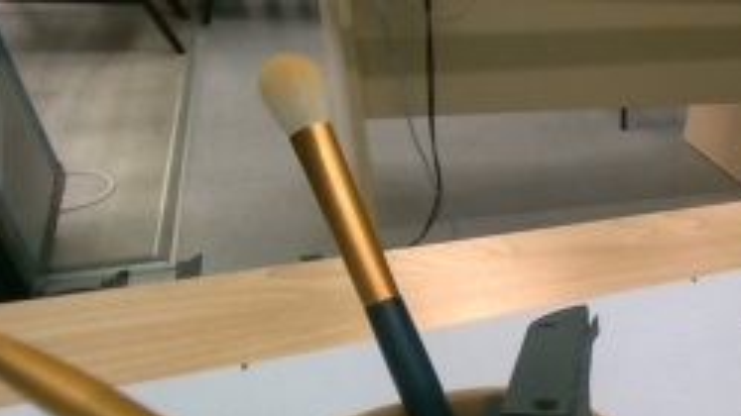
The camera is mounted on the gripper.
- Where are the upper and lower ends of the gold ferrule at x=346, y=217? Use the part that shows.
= x=306, y=126 and x=383, y=300
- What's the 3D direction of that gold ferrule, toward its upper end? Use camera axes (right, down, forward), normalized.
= x=-0.36, y=-0.92, z=0.19
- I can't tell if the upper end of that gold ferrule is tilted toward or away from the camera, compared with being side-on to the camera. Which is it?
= away
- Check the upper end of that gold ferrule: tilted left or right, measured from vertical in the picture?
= left
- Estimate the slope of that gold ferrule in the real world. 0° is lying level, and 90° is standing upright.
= 49 degrees
